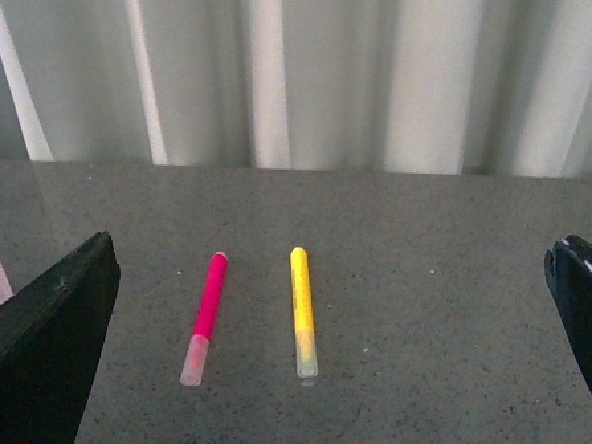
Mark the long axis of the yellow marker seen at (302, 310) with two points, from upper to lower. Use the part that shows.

(298, 247) and (307, 377)

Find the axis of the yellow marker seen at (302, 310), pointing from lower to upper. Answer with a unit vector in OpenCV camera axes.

[-0.05, -0.66, 0.75]

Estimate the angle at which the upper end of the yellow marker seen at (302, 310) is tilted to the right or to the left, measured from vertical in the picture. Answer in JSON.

{"direction": "left", "degrees": 4}

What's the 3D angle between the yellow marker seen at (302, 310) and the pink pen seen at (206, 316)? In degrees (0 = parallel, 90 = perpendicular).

7 degrees

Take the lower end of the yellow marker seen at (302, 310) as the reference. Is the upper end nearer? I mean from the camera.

no

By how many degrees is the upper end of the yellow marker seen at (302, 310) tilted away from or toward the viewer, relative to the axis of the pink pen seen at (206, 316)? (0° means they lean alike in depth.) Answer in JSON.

{"direction": "none", "degrees": 0}

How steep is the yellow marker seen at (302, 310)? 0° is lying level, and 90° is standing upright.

3 degrees

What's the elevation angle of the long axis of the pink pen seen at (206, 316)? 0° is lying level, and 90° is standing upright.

3 degrees

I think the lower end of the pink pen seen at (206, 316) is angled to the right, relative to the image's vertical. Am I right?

no

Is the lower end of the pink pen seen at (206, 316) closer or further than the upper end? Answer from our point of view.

closer

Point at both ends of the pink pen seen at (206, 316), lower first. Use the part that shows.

(188, 385) and (222, 252)

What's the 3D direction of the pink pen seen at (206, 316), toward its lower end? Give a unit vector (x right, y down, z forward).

[-0.06, 0.66, -0.75]

